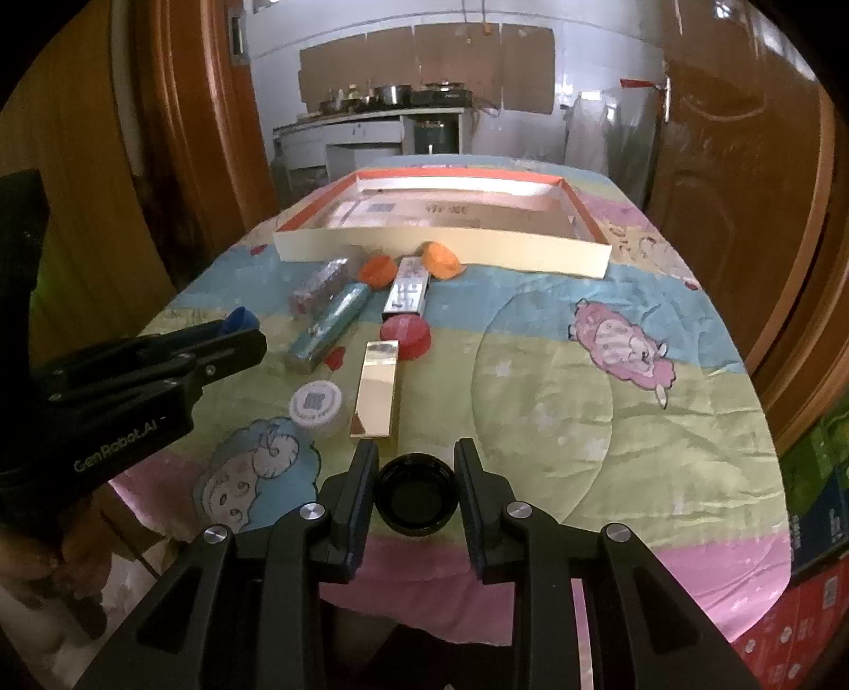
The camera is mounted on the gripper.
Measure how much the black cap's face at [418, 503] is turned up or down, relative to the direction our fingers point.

34 degrees up.

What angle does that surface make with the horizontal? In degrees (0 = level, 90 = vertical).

24 degrees.

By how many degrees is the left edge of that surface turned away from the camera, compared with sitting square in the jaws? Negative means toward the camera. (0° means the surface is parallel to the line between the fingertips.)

3

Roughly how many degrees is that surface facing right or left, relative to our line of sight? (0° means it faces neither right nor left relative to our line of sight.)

2 degrees left.

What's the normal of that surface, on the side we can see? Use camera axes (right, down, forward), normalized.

[-0.03, -0.38, -0.92]

